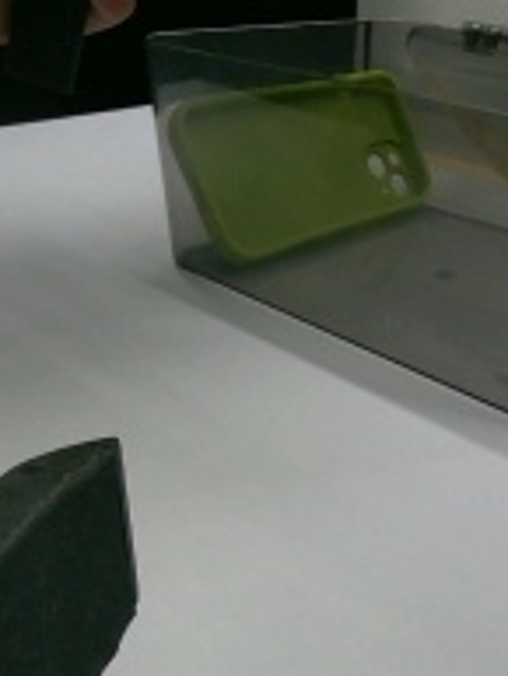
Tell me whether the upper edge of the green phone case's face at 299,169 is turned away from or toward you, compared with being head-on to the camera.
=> toward me
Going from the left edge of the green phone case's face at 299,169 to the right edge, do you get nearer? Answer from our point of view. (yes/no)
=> yes
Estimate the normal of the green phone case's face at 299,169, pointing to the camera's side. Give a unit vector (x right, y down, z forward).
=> x=-0.76, y=0.35, z=-0.54
